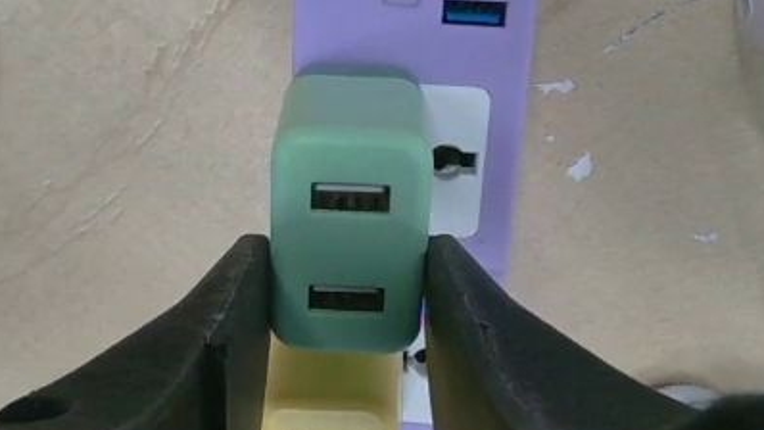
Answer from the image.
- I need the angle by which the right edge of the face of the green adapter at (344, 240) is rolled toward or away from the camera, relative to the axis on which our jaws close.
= 0°
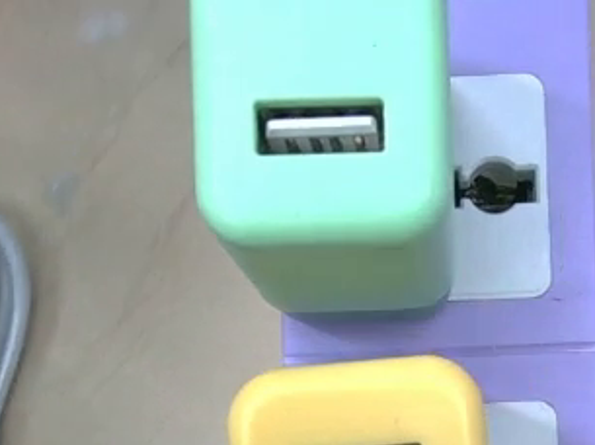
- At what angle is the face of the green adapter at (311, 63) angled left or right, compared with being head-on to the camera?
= Left by 4°
